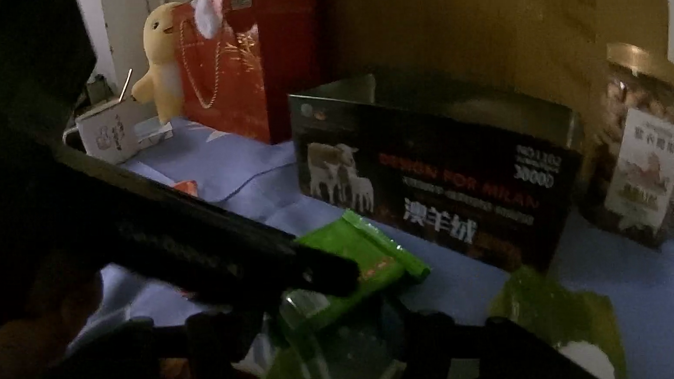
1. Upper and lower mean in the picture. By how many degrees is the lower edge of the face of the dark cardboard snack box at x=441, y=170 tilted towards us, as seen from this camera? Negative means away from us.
-21
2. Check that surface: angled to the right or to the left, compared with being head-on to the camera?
to the left
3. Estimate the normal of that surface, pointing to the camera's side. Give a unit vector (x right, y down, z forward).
x=-0.61, y=0.38, z=-0.69
